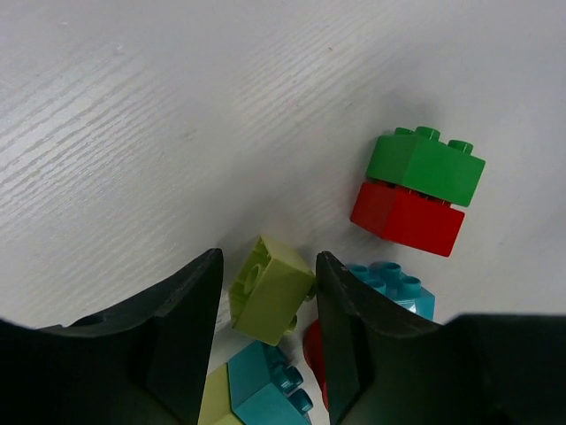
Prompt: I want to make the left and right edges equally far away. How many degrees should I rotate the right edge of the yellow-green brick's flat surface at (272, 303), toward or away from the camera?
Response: turn it toward the camera by 8 degrees

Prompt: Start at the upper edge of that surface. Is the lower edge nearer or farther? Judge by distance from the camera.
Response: farther

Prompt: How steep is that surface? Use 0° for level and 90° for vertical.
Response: 3 degrees

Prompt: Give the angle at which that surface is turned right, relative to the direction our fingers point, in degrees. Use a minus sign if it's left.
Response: 10

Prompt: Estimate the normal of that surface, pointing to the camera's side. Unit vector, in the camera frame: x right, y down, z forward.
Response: [0.15, 0.23, -0.96]

